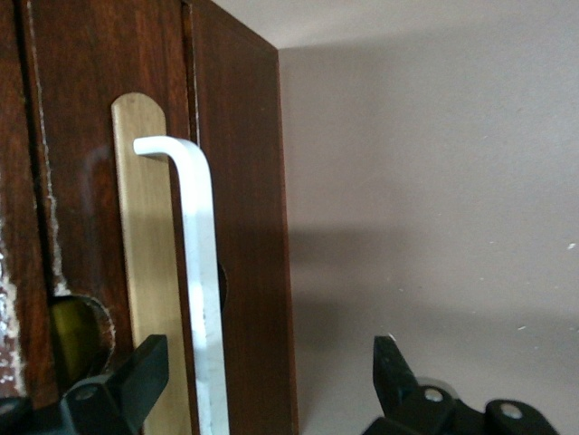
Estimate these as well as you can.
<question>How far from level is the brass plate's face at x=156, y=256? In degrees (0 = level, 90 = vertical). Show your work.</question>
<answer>Normal (right, down, forward): [0.85, -0.08, -0.53]
Up: [-0.44, 0.09, -0.89]
Result: 85 degrees.</answer>
